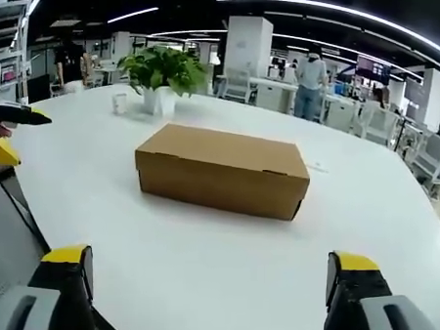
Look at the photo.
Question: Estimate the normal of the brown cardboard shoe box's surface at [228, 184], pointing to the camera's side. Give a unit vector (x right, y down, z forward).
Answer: (-0.17, 0.46, -0.87)

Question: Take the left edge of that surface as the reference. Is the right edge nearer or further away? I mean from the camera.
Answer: Nearer.

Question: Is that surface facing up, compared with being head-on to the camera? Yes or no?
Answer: No.

